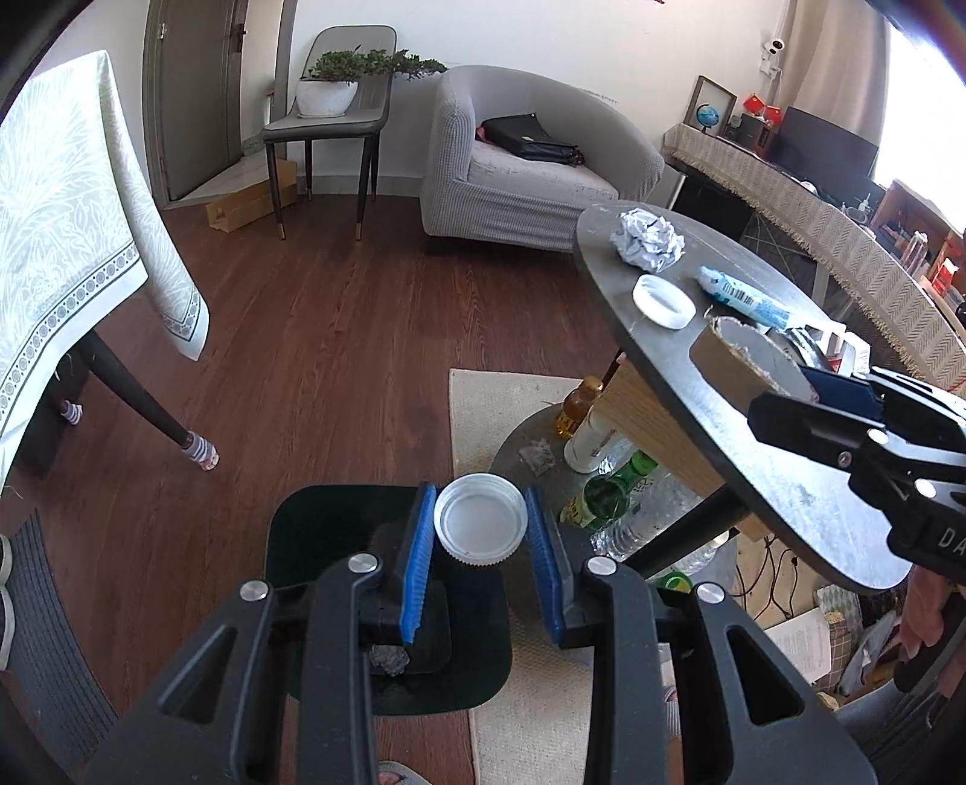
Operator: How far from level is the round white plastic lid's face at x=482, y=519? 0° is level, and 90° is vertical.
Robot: 14°.
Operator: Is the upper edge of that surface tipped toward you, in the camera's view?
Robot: No.
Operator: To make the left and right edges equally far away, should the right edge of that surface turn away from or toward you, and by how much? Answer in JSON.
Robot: {"turn": "away", "degrees": 4}
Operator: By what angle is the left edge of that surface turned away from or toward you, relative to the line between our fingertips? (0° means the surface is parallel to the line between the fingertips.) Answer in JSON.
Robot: {"direction": "away", "degrees": 5}
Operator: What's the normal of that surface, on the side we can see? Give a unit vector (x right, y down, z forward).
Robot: [-0.06, -0.65, -0.76]
